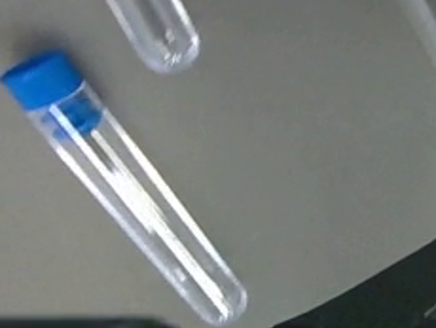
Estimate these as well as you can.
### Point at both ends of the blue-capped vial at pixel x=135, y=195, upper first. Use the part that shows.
x=24, y=61 and x=236, y=317

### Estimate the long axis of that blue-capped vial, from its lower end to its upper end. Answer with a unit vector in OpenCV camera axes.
(-0.49, -0.76, -0.43)

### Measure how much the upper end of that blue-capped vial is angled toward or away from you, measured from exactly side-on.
Toward me by 25 degrees

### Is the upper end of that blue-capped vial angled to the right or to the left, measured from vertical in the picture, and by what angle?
To the left by 40 degrees

